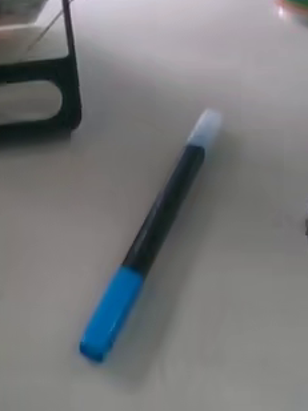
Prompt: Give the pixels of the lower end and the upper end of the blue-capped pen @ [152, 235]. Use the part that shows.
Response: [87, 358] and [217, 112]

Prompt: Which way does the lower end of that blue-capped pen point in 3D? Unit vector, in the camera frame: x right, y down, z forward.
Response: (-0.34, 0.62, -0.71)

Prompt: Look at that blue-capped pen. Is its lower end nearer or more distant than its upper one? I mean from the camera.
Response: nearer

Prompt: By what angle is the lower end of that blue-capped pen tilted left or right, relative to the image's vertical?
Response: left by 28 degrees

